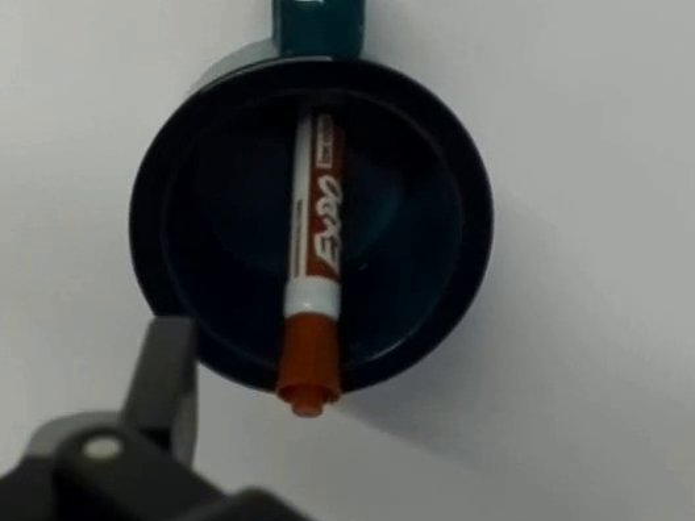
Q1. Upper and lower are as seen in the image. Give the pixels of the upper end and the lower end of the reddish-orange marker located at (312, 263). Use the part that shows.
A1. (321, 110) and (303, 416)

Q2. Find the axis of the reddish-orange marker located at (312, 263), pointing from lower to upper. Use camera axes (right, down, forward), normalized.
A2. (0.03, -0.88, 0.48)

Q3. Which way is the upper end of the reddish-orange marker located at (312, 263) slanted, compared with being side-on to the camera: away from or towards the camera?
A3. away

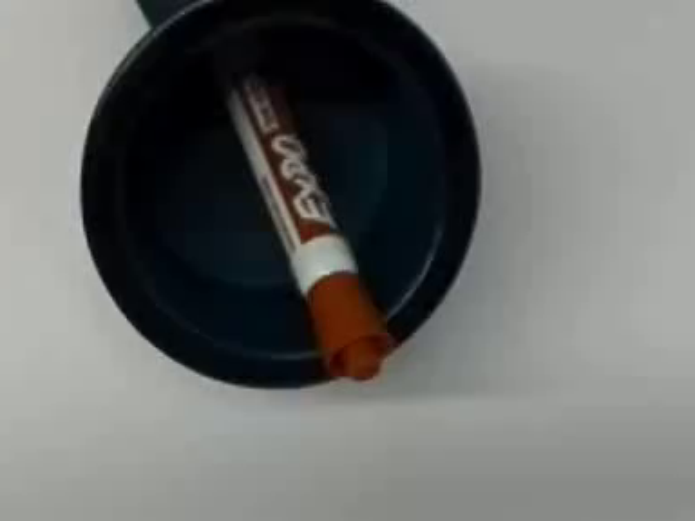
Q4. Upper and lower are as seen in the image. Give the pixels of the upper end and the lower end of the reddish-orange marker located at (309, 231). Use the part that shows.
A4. (243, 74) and (371, 378)

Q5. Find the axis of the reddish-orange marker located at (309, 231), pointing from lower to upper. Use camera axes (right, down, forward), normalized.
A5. (-0.34, -0.76, 0.56)

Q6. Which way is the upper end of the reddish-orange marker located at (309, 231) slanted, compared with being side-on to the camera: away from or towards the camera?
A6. away

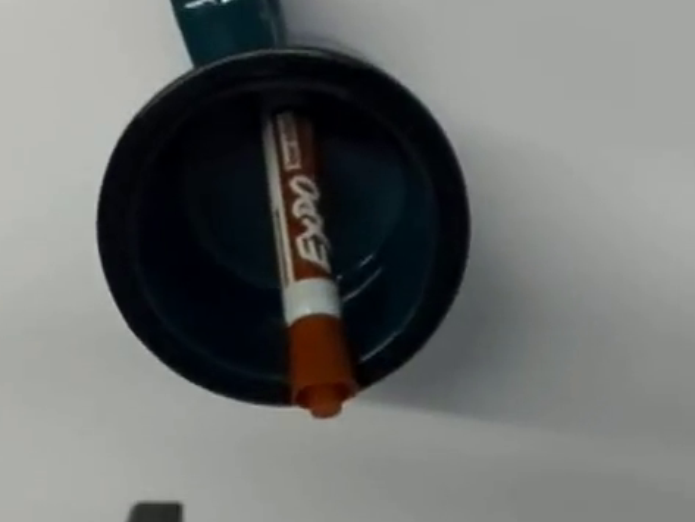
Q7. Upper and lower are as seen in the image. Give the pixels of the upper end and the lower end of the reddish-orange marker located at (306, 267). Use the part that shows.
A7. (284, 110) and (326, 417)

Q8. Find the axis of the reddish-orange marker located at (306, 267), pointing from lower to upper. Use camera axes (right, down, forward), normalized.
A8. (-0.14, -0.85, 0.51)

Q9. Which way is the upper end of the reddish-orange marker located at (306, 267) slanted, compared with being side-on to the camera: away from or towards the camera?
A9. away

